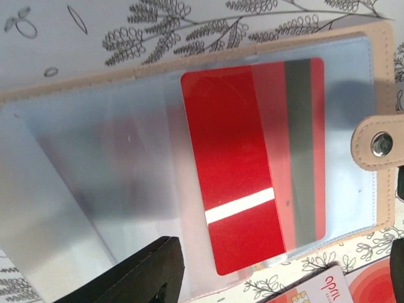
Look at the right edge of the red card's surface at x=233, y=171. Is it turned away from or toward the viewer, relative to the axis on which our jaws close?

away

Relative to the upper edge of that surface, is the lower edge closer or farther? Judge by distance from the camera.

farther

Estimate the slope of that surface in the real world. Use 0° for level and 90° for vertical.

1°

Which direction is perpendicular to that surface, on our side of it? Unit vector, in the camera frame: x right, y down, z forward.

(0.05, 0.33, -0.94)

